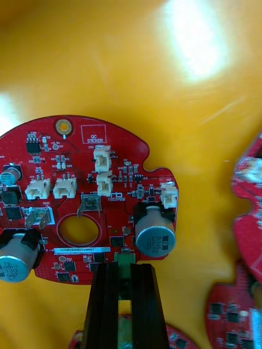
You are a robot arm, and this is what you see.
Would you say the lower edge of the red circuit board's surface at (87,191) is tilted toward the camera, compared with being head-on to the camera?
No.
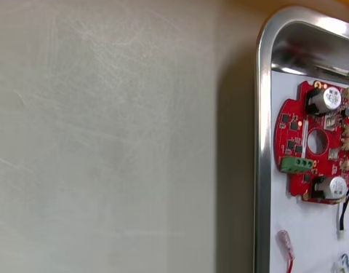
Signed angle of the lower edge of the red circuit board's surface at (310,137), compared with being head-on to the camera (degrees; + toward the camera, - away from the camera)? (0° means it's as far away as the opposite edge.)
9
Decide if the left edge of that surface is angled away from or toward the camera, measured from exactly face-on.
Toward the camera.
